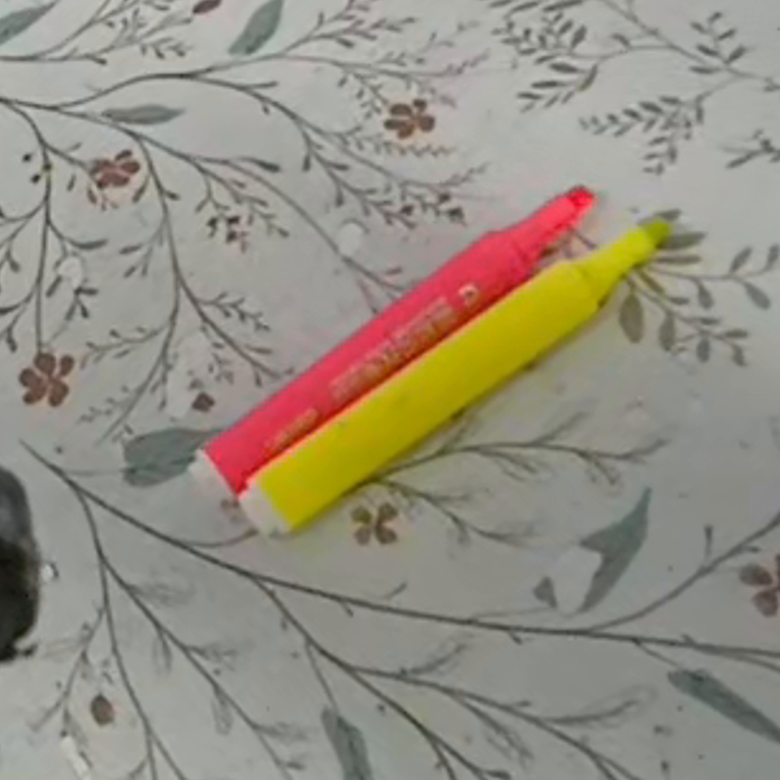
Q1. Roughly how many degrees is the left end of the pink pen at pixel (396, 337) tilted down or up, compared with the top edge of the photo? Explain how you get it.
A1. Ends: left (209, 474); right (594, 192)
Result: 36° down

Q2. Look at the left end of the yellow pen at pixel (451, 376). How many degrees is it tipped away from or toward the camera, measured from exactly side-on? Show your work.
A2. Ends: left (251, 520); right (665, 222)
Axis, right to left (right, down, forward): [-0.80, 0.57, -0.18]
Result: 12° toward

